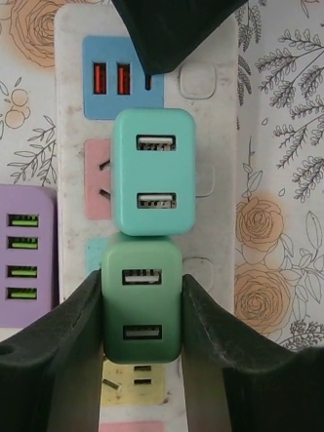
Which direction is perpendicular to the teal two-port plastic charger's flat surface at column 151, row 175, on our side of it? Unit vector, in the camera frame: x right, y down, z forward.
[0.14, 0.03, -0.99]
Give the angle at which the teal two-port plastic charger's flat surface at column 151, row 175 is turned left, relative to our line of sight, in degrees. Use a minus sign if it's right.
-7
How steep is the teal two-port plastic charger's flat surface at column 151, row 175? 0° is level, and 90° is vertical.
1°
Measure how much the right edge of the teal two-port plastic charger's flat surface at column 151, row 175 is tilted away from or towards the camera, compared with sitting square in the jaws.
away by 6°
